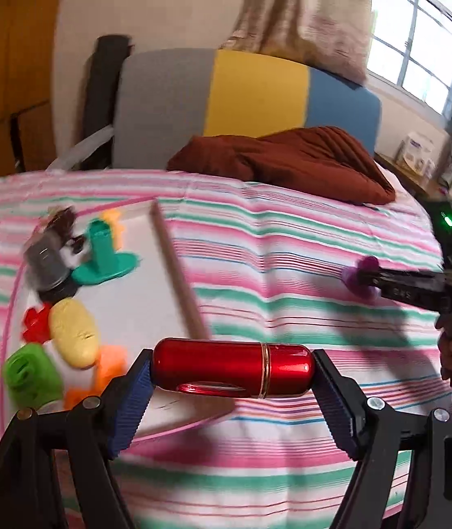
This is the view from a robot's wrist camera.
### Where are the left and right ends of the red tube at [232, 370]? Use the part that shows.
[152, 361] and [314, 373]

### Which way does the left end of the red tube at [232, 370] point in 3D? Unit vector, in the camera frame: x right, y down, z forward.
(-1.00, -0.06, 0.07)

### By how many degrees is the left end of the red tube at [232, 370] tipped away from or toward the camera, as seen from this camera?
Away by 1 degree

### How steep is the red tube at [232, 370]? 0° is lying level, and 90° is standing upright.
7 degrees

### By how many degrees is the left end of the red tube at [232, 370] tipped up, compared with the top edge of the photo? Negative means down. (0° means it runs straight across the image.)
4

